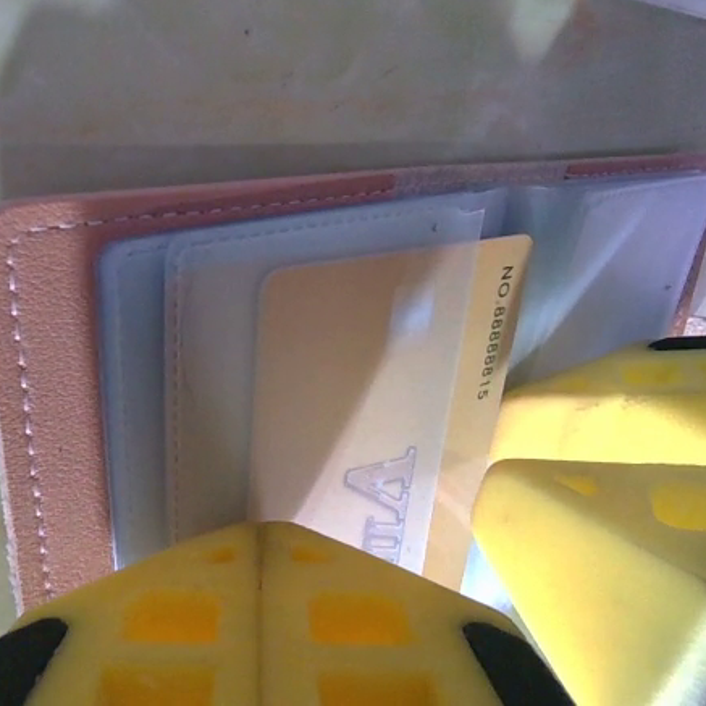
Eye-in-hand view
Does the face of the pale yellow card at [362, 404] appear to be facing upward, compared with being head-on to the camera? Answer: no
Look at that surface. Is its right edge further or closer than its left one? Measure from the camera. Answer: further
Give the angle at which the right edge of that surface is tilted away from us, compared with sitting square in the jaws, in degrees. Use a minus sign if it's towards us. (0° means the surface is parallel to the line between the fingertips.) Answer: 31
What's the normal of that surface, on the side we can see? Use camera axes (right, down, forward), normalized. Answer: [0.62, 0.35, -0.70]
